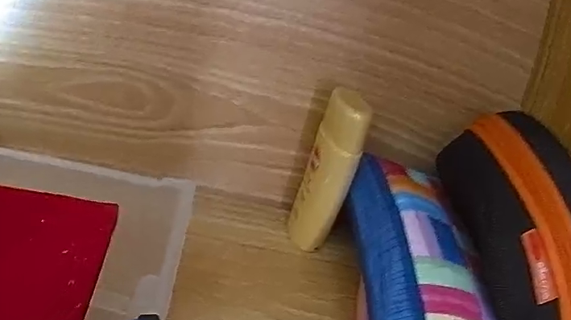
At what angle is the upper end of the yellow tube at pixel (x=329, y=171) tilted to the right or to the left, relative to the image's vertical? 18° right
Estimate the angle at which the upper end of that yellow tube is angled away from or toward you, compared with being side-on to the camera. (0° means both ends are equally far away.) 27° toward
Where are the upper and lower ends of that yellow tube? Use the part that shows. (x=352, y=90) and (x=301, y=250)
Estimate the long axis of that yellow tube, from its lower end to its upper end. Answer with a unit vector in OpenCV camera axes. [0.25, -0.86, -0.44]
